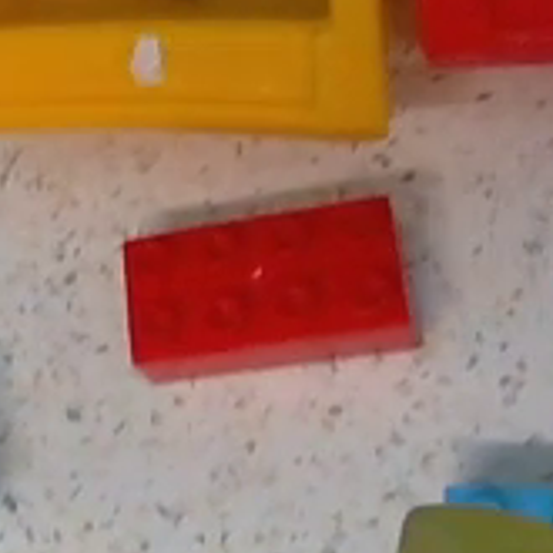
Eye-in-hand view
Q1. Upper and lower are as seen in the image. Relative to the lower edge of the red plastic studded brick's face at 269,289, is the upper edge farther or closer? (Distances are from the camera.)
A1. farther

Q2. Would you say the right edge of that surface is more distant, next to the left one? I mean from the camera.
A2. no

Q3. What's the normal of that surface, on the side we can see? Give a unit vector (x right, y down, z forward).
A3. x=-0.21, y=-0.26, z=-0.94

